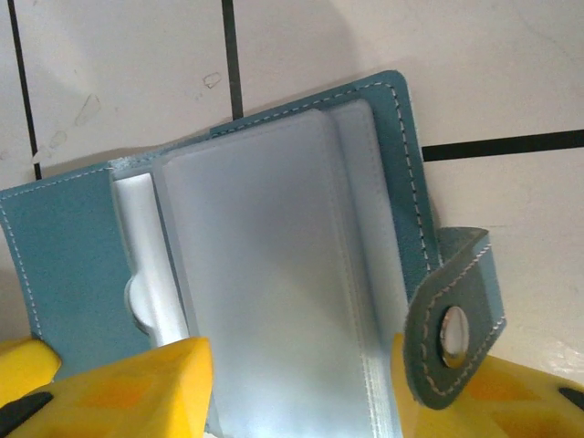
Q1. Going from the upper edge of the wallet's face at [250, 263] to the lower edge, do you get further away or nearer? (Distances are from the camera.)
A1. Further away

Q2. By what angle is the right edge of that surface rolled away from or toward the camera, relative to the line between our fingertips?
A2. 21° toward

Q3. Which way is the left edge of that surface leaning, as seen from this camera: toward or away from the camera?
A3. Away

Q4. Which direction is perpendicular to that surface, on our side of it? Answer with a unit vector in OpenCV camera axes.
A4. [-0.36, 0.12, -0.92]

